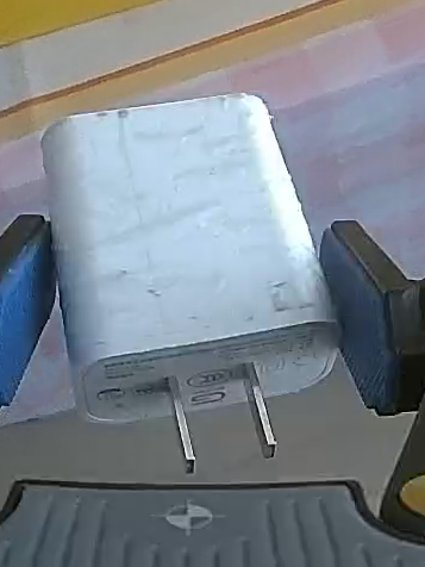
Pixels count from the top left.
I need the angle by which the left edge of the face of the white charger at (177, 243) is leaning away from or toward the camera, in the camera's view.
Away by 3°.
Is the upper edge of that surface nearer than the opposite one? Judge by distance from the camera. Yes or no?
No.
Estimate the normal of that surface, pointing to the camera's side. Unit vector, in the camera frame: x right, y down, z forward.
(-0.01, -0.51, -0.86)
